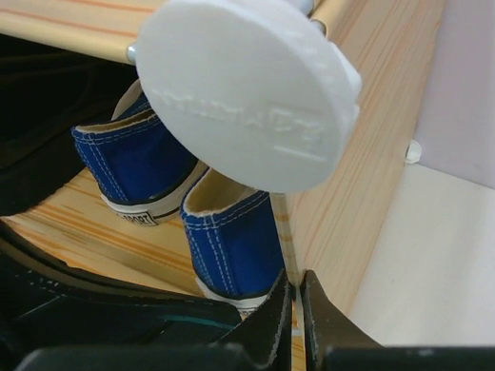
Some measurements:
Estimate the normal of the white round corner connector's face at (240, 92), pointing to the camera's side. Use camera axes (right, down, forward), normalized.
(-0.44, 0.59, -0.67)
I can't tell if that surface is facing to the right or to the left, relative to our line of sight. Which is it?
left
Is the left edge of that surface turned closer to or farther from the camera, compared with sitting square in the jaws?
farther
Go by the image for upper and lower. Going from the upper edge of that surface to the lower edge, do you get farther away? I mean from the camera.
yes
